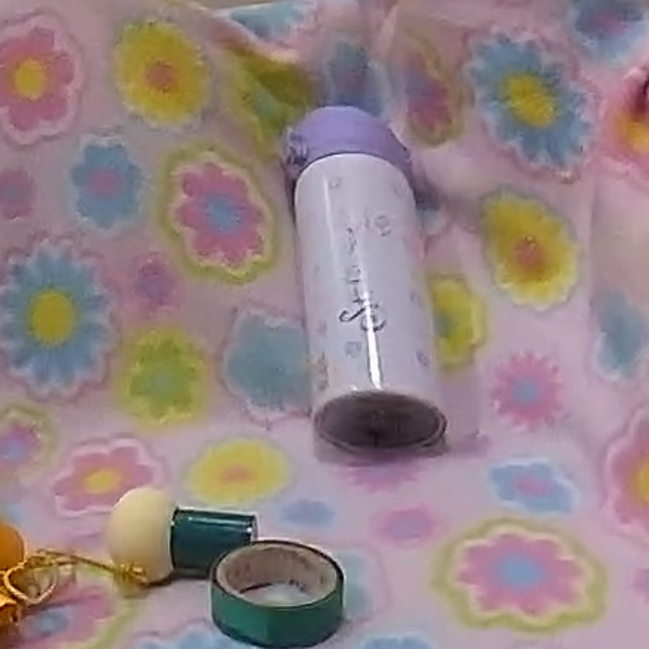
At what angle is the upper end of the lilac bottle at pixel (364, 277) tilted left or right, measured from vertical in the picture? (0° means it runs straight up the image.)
9 degrees left
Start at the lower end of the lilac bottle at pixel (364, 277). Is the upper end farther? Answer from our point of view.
yes
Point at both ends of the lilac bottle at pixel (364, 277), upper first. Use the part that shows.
(333, 107) and (387, 449)
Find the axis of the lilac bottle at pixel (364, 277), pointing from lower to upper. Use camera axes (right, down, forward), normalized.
x=-0.06, y=-0.83, z=0.55
